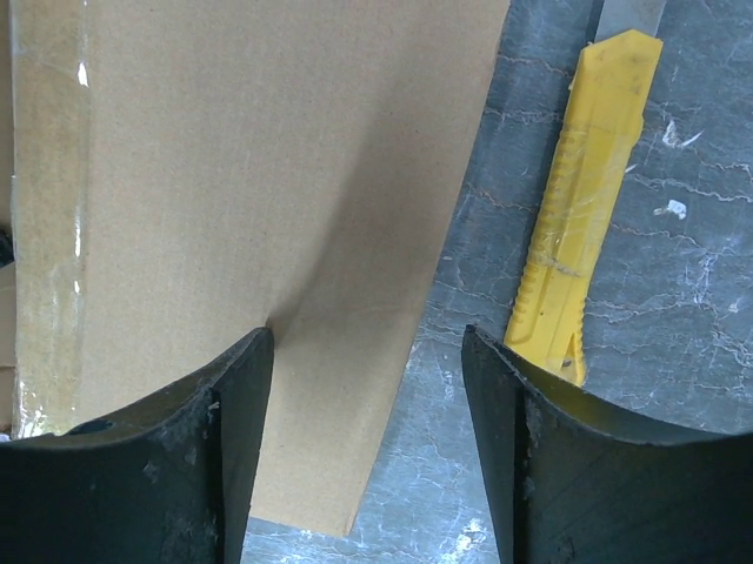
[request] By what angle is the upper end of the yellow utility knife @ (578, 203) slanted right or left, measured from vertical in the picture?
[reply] right by 16 deg
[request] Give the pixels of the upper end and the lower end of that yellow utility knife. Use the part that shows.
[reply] (634, 0) and (531, 371)
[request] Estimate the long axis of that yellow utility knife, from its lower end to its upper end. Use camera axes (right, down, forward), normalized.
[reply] (0.13, -0.93, -0.35)
